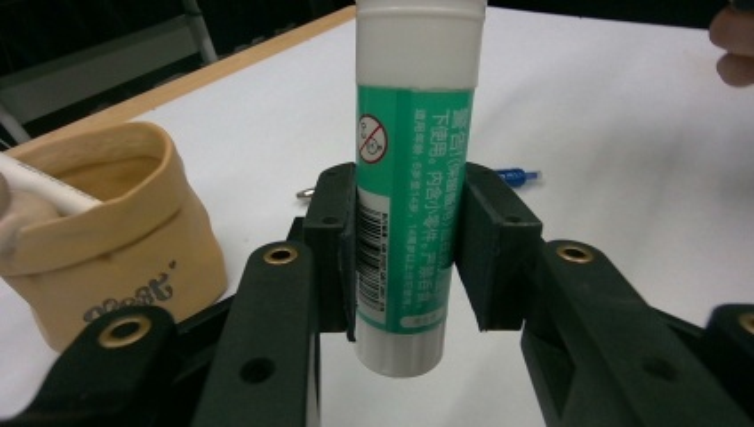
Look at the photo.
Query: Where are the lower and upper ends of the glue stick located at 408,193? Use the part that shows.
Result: 401,377 and 415,0
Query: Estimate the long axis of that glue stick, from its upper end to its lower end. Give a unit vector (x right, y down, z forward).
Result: [0.00, 0.90, 0.43]
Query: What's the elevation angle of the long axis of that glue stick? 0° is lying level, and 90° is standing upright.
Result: 72°.
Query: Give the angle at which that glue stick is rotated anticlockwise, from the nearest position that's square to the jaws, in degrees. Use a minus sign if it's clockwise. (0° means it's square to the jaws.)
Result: 0
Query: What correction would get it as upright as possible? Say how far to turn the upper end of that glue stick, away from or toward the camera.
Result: Turn it 18° toward the camera.
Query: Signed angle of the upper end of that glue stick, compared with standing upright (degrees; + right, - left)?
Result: 4
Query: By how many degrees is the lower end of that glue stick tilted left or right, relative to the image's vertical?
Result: 2° left.
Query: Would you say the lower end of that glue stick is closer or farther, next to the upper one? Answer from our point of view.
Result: Farther.
